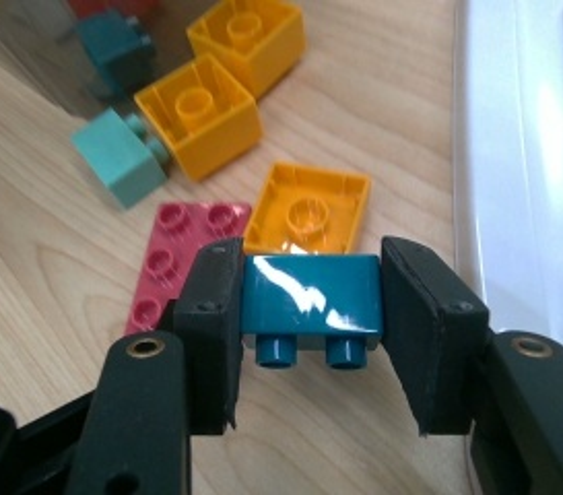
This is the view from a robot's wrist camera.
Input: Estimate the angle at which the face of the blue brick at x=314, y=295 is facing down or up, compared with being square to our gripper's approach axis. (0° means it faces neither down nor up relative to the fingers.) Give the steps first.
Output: Normal (right, down, forward): (0.01, -0.41, -0.91)
Fingers: (-0.02, -0.31, 0.95)
Result: up by 42 degrees
